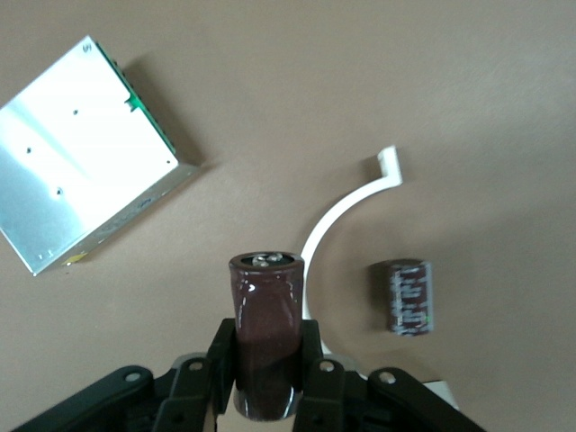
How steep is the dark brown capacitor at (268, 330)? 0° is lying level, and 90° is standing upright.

2 deg.

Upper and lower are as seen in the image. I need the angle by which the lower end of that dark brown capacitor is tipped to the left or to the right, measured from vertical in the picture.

Left by 1 deg.

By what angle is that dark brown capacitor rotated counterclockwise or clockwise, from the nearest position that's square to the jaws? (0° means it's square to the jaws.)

CW by 2 deg.

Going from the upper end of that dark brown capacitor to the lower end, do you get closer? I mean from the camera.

No.

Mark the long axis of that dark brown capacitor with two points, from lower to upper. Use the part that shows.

(267, 420) and (269, 251)

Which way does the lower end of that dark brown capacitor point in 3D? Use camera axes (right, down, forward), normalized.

[-0.02, 0.99, 0.11]

